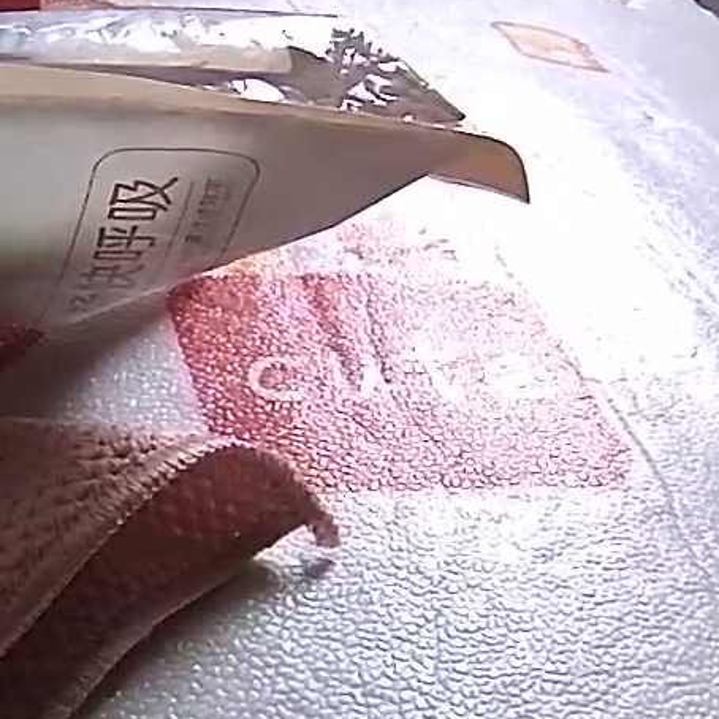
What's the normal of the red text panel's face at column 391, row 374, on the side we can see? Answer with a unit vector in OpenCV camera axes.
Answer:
x=0.18, y=-0.82, z=-0.55
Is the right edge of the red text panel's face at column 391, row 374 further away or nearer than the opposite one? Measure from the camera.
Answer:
Further away.
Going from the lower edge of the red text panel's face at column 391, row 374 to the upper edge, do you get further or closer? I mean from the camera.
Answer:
Further.
